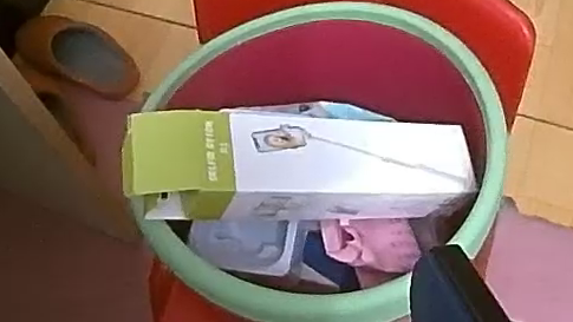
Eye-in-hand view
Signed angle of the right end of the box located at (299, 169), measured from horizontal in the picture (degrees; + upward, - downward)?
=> -3
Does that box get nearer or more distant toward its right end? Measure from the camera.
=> More distant
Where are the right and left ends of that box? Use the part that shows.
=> (475, 176) and (122, 158)
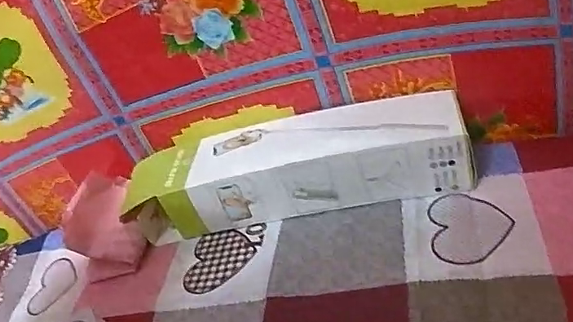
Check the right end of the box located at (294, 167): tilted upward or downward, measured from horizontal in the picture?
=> Up
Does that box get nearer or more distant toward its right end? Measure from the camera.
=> Nearer
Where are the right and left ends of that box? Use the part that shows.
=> (470, 141) and (121, 208)
